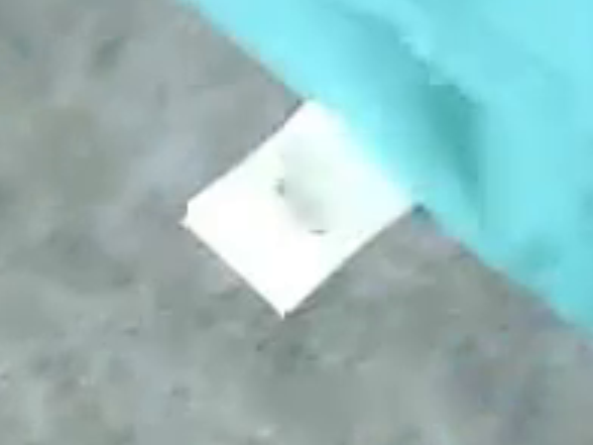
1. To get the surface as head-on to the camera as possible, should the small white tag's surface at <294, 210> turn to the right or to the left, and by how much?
turn it to the right by 26 deg
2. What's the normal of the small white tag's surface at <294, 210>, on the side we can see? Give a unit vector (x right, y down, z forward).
[-0.40, 0.40, -0.83]
